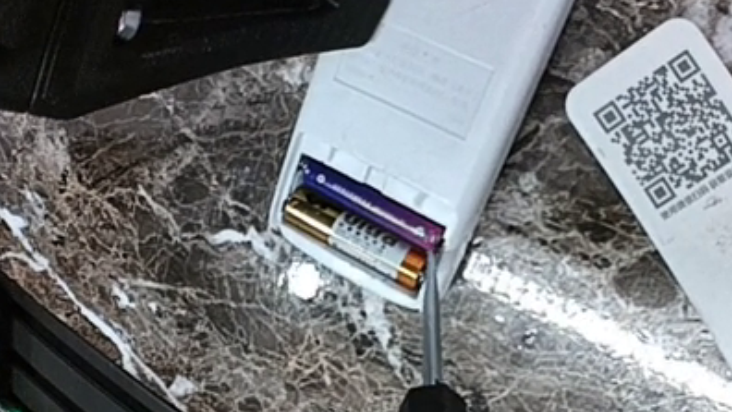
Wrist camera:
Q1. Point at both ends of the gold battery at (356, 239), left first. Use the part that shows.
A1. (286, 203) and (425, 275)

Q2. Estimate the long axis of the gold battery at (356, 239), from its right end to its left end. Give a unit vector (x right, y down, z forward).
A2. [-0.85, -0.42, 0.30]

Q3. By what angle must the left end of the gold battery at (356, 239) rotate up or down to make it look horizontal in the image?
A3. turn it 27° down

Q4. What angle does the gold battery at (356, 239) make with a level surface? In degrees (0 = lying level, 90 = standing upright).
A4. 0°

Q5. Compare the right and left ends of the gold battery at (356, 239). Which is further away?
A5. left

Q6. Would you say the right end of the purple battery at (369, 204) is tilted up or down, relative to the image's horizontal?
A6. down

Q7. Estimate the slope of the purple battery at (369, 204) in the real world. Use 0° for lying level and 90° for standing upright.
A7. 0°

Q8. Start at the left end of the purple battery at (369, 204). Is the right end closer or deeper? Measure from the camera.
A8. closer

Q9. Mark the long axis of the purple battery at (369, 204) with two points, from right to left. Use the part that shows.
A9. (441, 242) and (297, 166)

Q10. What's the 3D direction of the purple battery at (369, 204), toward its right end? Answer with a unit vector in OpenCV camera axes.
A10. [0.84, 0.45, -0.30]

